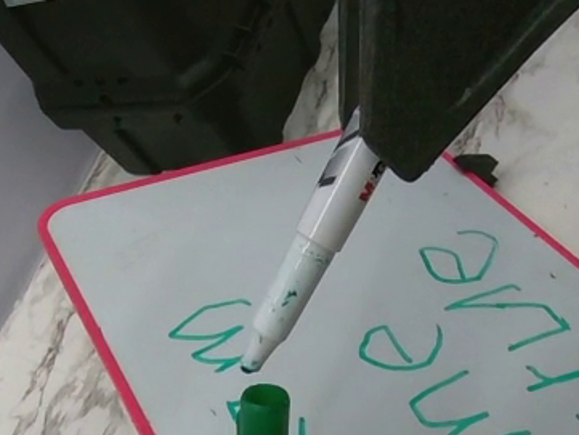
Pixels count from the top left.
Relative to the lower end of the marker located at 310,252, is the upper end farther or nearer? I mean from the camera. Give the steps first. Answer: Ends: upper 378,121; lower 246,372
Axis, lower to upper (right, down, forward): x=0.45, y=-0.88, z=-0.14
Result: nearer
